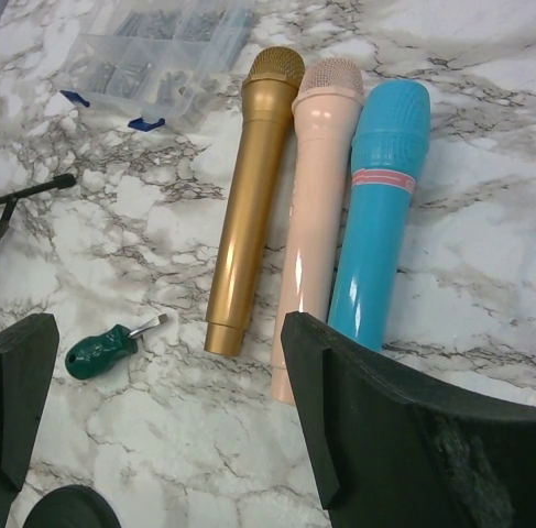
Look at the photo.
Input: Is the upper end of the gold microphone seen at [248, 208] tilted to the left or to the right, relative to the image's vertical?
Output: right
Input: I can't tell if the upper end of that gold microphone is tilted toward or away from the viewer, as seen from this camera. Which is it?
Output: away
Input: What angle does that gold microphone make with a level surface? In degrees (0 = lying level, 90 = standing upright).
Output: 4 degrees
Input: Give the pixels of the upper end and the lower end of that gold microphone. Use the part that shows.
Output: [278, 46] and [220, 354]
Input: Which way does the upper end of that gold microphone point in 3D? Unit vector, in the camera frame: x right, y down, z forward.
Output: [0.17, -0.97, 0.16]
